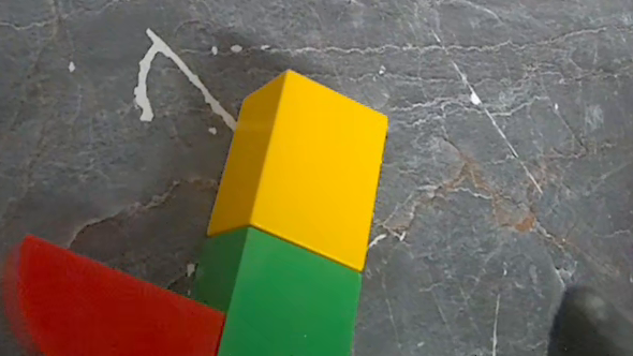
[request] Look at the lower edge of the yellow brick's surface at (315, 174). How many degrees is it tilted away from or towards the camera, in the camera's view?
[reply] Towards by 10°.
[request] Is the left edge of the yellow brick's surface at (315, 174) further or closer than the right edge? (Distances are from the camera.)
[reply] Closer.
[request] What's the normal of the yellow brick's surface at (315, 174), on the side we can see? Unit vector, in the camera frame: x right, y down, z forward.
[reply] [0.45, -0.14, -0.88]
